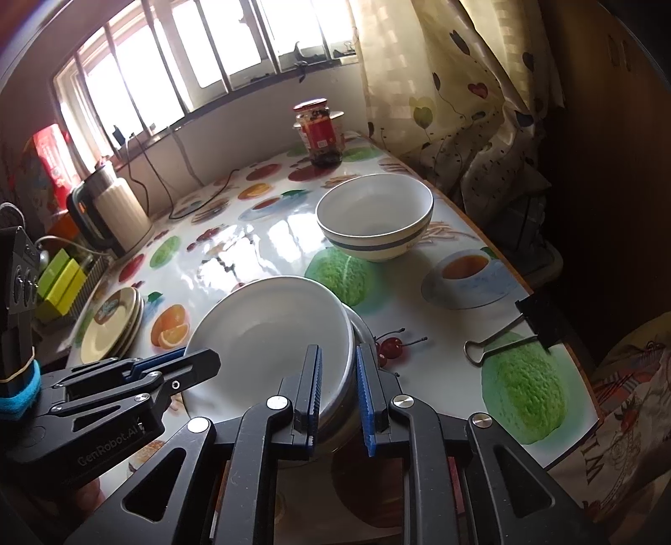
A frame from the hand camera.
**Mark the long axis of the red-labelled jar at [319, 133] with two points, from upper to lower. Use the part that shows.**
[310, 100] and [328, 167]

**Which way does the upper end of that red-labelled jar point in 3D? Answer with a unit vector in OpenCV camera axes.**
[-0.22, -0.69, -0.69]

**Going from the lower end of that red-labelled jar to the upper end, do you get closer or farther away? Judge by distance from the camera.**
Closer

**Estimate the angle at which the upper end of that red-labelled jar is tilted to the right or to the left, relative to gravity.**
1 deg right

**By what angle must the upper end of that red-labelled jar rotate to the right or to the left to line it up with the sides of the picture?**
Turn it 15 deg right

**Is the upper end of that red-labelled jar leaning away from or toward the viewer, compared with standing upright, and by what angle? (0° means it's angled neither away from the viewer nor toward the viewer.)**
0 deg

